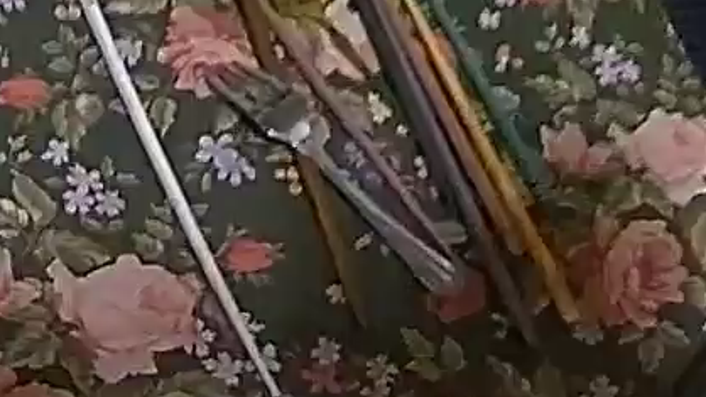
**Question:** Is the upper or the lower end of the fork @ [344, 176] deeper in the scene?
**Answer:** Upper.

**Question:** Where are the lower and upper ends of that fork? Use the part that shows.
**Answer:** [457, 286] and [234, 61]

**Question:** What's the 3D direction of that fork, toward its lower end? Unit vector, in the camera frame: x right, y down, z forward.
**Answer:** (0.66, 0.73, -0.21)

